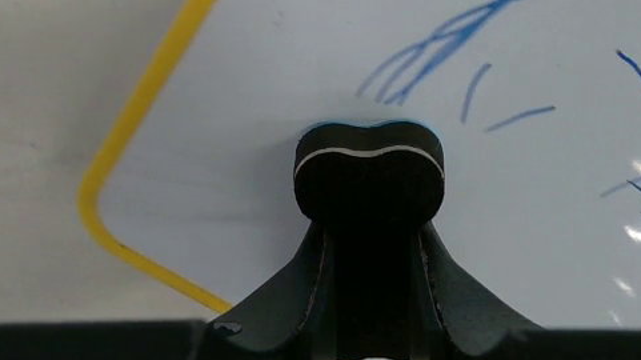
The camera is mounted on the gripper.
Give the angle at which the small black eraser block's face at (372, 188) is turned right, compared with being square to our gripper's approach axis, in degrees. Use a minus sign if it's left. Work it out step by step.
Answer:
Normal (right, down, forward): [-0.05, 0.43, -0.90]
Fingers: [0.08, -0.79, 0.61]
Result: 4
